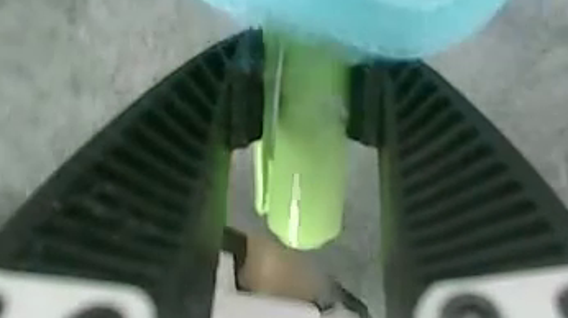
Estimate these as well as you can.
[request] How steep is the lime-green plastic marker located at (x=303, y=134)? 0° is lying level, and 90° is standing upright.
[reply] 0 deg
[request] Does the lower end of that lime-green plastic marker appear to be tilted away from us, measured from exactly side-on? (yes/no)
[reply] yes
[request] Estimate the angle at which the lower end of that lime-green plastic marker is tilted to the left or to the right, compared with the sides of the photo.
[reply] to the left by 1 deg
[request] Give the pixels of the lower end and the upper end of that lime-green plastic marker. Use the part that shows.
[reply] (x=301, y=249) and (x=305, y=27)
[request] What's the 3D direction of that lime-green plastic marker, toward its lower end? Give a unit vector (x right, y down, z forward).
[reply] [0.01, 0.76, 0.65]
